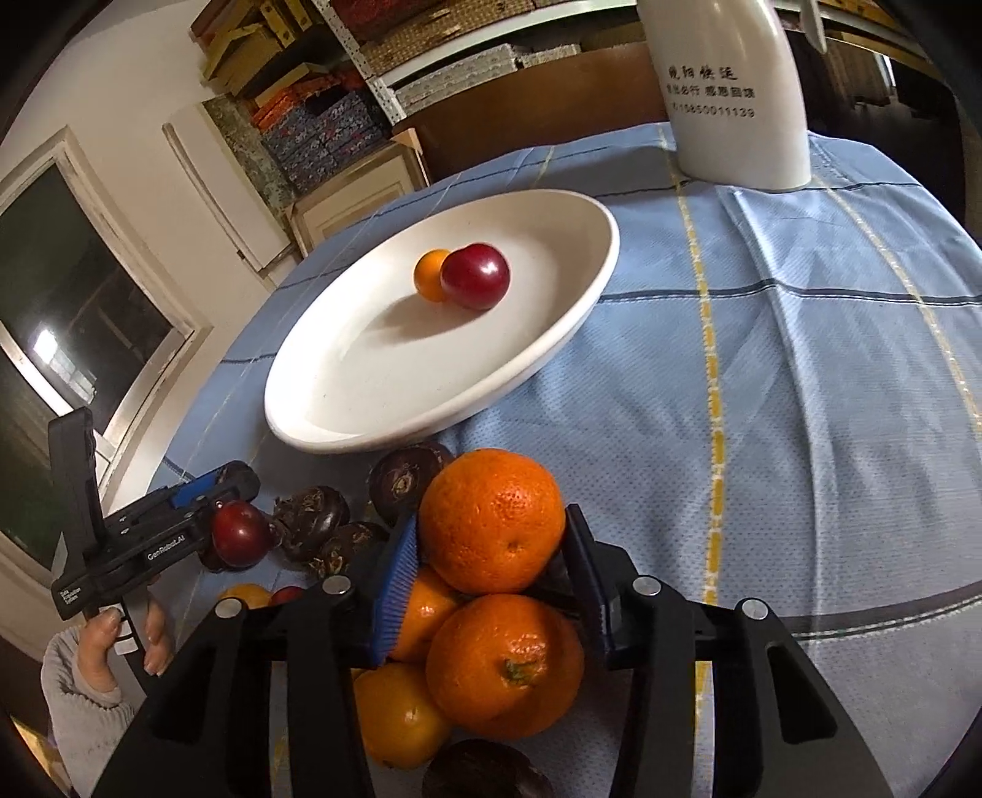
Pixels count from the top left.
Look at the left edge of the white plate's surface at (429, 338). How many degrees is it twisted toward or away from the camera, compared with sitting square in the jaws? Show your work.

Normal (right, down, forward): (-0.39, -0.61, -0.69)
Line between the fingertips: (1.00, 0.00, -0.01)
Result: 23 degrees away from the camera.

